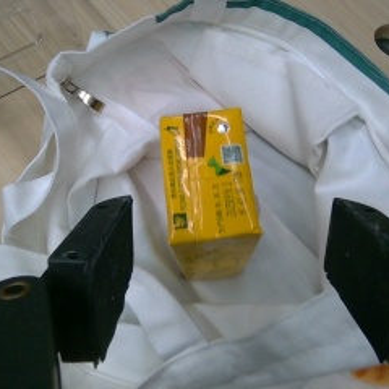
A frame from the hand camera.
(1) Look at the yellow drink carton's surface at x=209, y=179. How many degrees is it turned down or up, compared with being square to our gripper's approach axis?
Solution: Up by 38°
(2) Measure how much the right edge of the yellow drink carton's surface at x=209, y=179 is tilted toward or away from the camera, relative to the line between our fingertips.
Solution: Toward by 2°
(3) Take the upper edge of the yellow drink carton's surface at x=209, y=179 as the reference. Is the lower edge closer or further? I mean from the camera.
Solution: Closer
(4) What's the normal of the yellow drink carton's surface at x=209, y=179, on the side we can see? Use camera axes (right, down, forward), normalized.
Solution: x=-0.03, y=-0.34, z=-0.94
